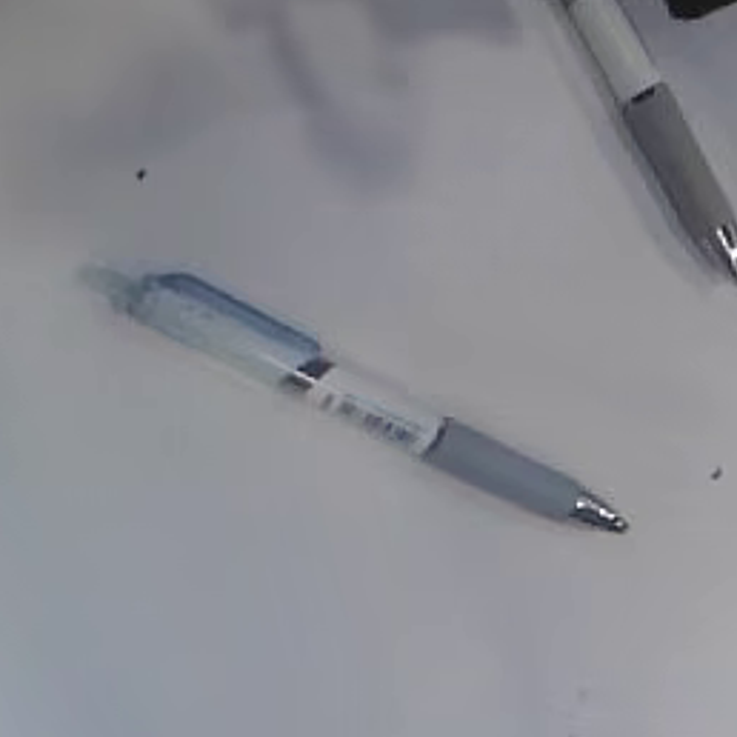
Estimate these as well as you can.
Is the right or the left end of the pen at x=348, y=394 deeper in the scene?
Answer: right
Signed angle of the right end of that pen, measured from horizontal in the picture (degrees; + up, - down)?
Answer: -27
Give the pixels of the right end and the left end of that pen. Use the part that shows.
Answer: x=623, y=535 and x=90, y=260
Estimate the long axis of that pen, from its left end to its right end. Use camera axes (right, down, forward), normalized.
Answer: (0.87, 0.47, 0.17)
